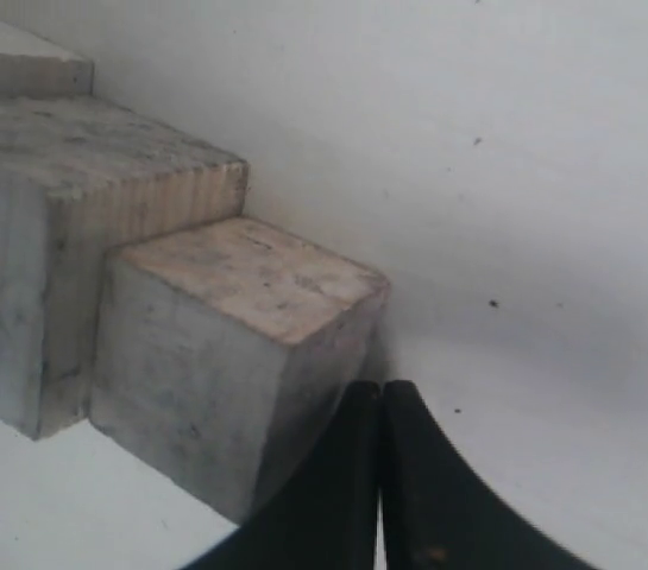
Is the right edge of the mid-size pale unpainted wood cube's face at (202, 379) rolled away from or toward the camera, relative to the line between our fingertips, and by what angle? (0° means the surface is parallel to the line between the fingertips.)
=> 26 degrees toward the camera.
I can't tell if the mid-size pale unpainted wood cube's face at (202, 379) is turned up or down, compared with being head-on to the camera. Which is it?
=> Down.
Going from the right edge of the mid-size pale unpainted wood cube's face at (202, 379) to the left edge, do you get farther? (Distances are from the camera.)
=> Yes.
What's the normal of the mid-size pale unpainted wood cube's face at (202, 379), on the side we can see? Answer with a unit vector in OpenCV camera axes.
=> (-0.50, 0.26, -0.82)
